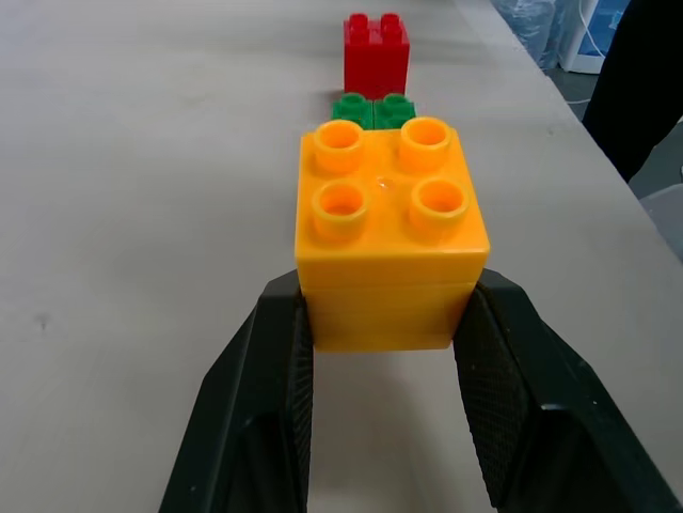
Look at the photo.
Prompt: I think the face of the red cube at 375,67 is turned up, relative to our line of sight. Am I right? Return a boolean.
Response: False

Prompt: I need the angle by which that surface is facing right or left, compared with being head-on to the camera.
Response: 6 degrees right

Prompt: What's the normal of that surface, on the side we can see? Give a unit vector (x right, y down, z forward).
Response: x=0.03, y=0.64, z=-0.76

